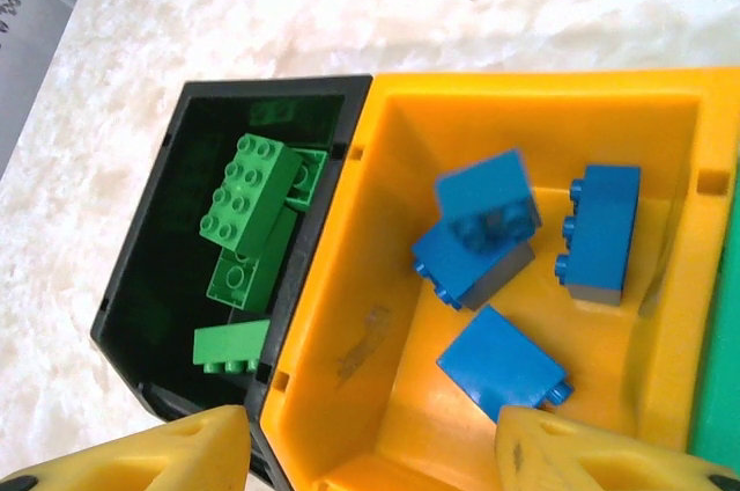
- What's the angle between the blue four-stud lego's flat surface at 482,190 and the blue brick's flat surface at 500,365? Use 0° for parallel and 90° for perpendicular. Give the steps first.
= Normal (right, down, forward): [-0.45, -0.33, -0.83]
Other normal: [-0.47, -0.28, -0.84]
Result: 3°
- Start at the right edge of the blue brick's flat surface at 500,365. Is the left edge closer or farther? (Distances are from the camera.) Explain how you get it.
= Normal (right, down, forward): [-0.47, -0.28, -0.84]
Result: farther
